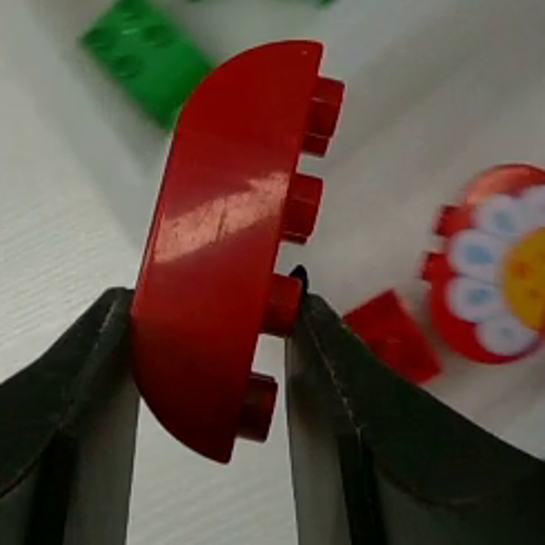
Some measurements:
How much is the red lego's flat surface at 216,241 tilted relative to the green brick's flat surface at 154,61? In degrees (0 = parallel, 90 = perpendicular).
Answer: 2 degrees.
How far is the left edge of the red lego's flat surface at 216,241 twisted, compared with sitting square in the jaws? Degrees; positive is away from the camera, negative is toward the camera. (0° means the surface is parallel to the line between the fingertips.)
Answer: 8
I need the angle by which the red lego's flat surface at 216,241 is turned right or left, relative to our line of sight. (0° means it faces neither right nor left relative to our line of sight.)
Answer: Left by 8 degrees.
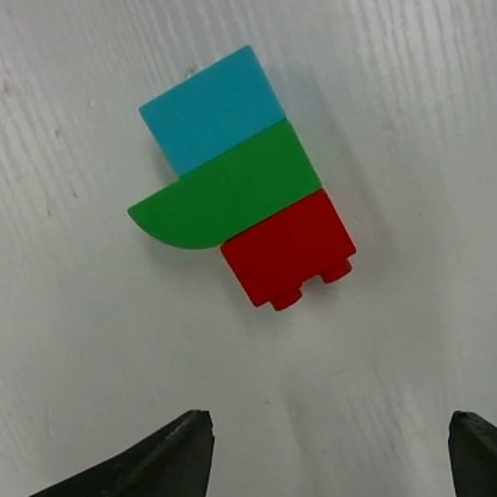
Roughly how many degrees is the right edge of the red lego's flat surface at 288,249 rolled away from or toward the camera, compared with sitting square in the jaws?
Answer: Away by 4 degrees.
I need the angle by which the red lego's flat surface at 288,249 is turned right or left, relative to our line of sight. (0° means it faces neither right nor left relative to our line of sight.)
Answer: 0 degrees.
